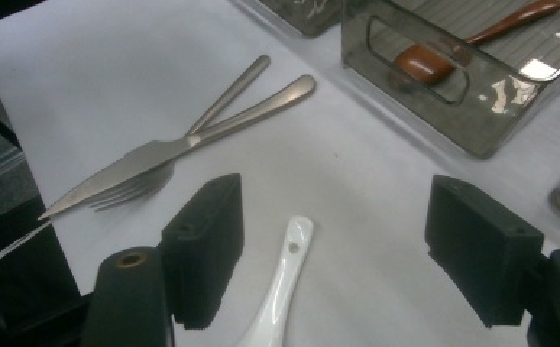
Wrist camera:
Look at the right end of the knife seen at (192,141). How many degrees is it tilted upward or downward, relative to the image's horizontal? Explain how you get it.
Ends: right (317,87); left (33,210)
Result: Up by 23 degrees.

